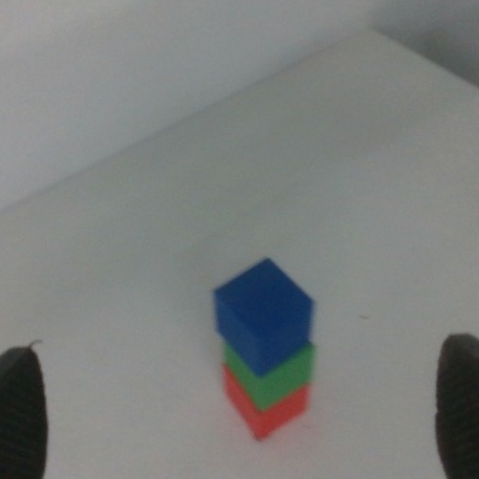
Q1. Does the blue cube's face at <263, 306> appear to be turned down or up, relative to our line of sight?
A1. up

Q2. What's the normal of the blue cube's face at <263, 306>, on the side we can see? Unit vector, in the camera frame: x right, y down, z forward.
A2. x=-0.05, y=-0.57, z=-0.82

